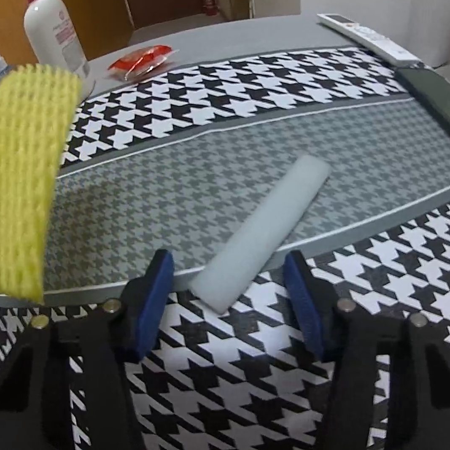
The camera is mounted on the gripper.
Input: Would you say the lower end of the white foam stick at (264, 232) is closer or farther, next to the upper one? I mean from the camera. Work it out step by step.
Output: Ends: lower (204, 302); upper (319, 158)
Axis, upper to lower (right, down, forward): (-0.64, 0.72, -0.29)
Result: Closer
